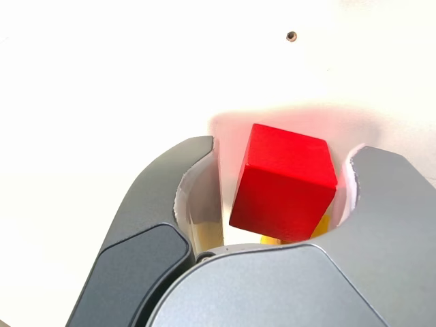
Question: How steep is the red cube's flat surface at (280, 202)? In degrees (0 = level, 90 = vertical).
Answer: 3 degrees

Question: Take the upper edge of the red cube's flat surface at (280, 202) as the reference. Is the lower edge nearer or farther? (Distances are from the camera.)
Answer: Farther

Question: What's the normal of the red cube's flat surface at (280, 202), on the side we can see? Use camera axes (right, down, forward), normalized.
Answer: [-0.23, 0.52, -0.82]

